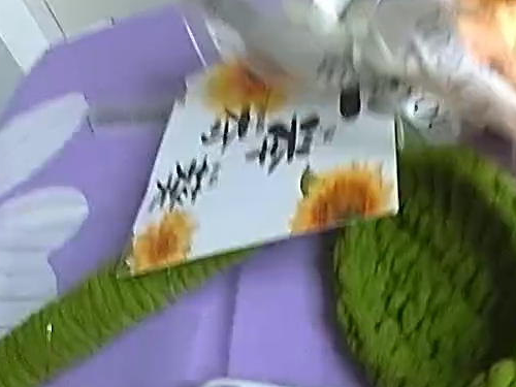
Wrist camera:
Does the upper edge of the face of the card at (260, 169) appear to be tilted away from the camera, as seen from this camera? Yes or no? yes
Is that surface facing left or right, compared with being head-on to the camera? left
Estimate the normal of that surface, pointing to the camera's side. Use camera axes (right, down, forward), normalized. (-0.43, -0.68, -0.60)
